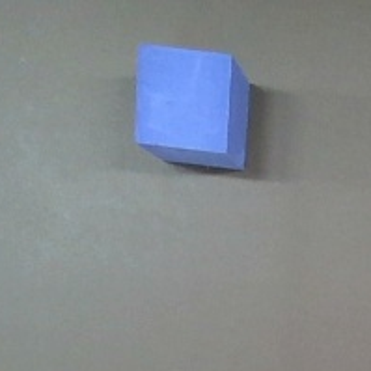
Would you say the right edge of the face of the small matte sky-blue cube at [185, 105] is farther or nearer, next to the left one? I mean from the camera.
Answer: Nearer
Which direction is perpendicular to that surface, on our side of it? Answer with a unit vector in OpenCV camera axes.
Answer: [-0.19, -0.06, -0.98]
